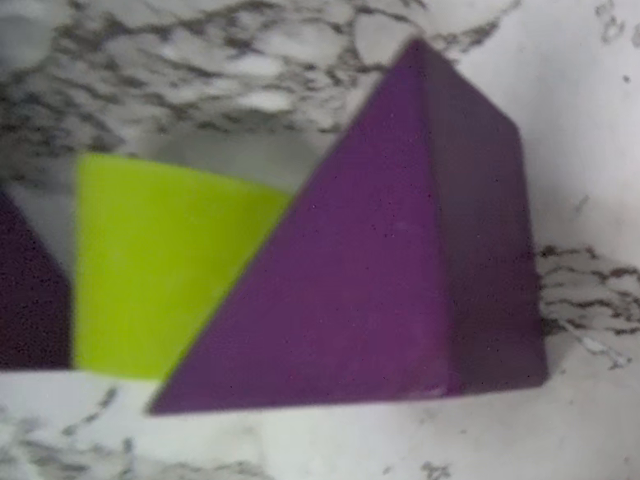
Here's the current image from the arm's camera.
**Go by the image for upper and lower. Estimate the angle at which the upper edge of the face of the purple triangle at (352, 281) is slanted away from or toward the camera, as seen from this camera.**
away from the camera by 9°

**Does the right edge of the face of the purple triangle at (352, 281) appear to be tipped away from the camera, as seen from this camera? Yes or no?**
no

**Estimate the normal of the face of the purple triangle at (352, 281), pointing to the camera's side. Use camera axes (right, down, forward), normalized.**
x=-0.62, y=-0.17, z=-0.77

